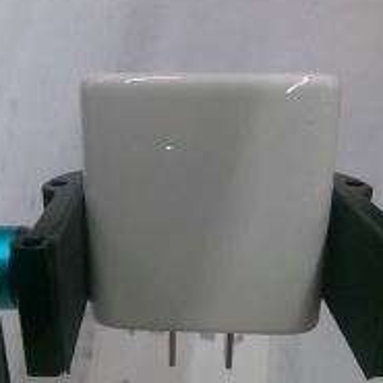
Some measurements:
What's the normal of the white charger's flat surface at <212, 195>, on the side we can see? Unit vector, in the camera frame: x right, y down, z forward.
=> [0.00, 0.20, -0.98]
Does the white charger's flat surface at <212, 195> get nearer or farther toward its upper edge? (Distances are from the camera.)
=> Nearer.
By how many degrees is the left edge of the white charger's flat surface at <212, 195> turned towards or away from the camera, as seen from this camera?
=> 3 degrees towards the camera.
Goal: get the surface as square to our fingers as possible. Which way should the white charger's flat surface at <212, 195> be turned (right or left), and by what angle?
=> Turn it 3 degrees right.
